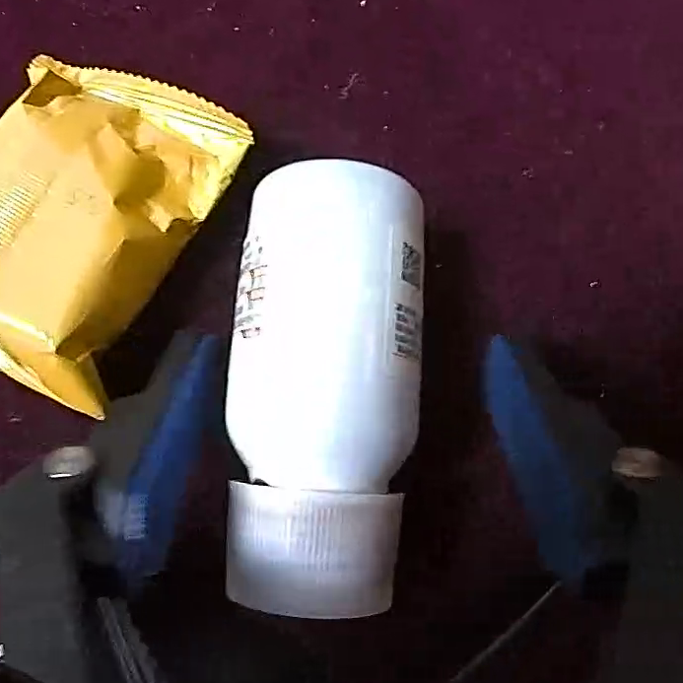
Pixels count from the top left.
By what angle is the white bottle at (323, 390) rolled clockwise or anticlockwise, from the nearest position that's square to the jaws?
clockwise by 6 deg

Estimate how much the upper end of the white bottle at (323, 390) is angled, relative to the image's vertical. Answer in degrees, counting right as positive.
5

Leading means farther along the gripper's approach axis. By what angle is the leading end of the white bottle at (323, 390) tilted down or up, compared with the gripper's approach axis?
up by 52 deg

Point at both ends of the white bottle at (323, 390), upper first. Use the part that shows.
(346, 159) and (302, 618)

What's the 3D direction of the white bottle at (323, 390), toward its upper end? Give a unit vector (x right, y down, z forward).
(0.09, -0.98, 0.15)

